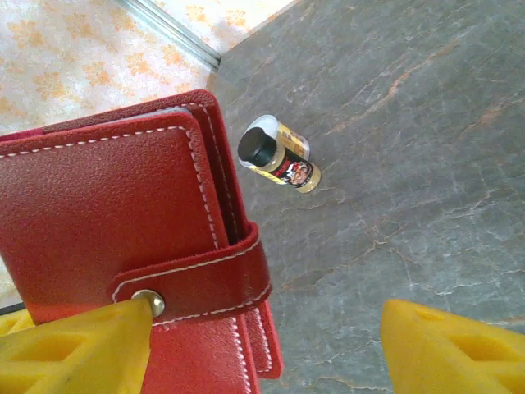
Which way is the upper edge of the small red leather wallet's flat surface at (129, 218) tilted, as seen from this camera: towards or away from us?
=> towards
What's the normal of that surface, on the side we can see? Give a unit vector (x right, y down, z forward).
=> (-0.02, 0.34, -0.94)
